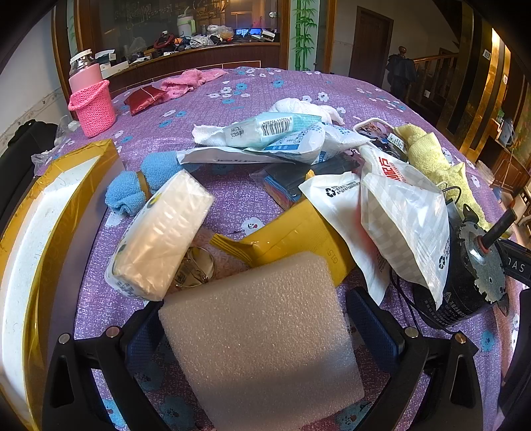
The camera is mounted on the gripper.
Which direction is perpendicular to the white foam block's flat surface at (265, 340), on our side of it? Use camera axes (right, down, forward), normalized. (0.06, -0.40, -0.91)
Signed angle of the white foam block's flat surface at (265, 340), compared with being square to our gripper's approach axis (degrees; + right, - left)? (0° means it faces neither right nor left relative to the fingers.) 2
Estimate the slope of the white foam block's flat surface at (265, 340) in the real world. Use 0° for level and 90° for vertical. 16°
